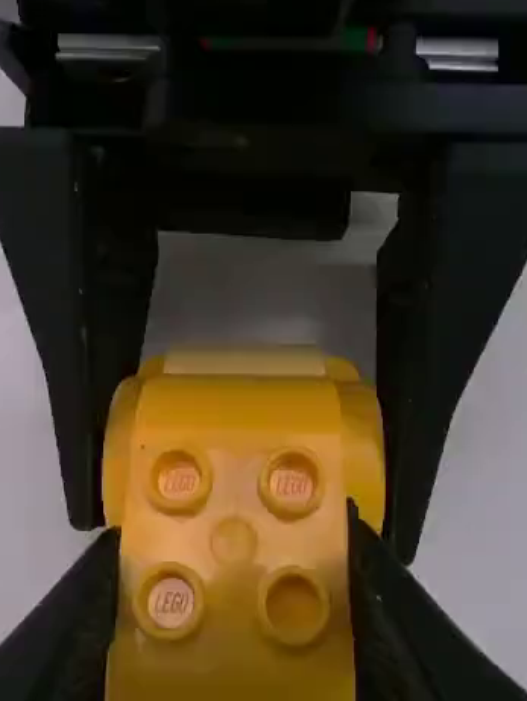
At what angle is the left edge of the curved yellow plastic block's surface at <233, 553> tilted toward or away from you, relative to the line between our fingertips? away from me by 2°
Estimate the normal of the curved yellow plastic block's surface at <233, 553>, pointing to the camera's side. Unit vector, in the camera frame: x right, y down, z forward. (0.02, -0.39, -0.92)
